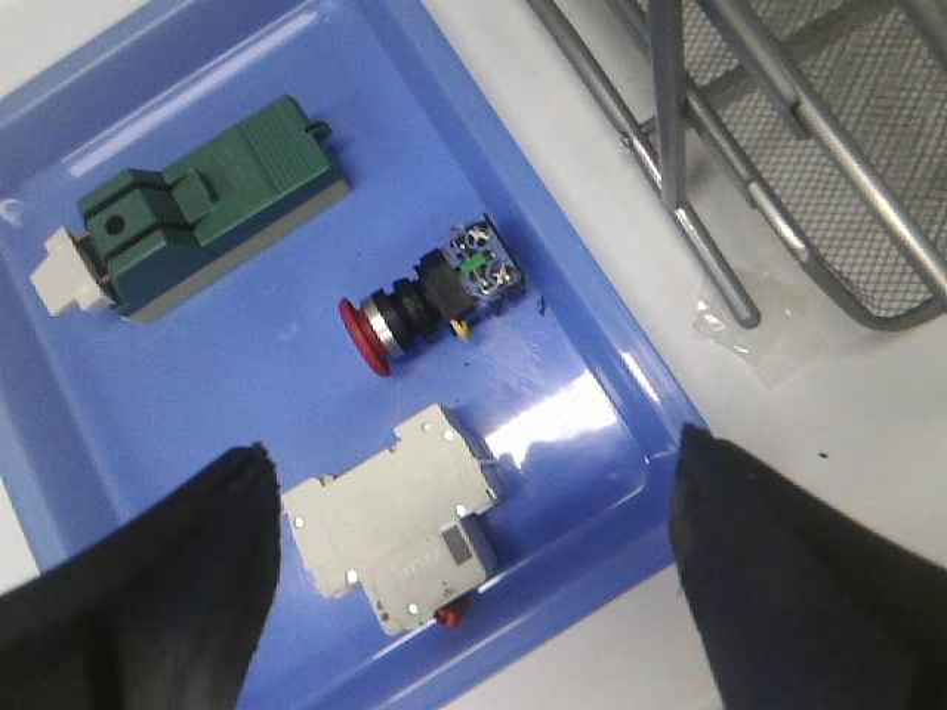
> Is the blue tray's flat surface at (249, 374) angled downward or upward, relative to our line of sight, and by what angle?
Upward by 8 deg
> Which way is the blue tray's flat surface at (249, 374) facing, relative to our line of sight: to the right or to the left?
To the left
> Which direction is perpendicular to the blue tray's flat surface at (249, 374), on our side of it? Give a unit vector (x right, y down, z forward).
x=-0.15, y=-0.14, z=-0.98
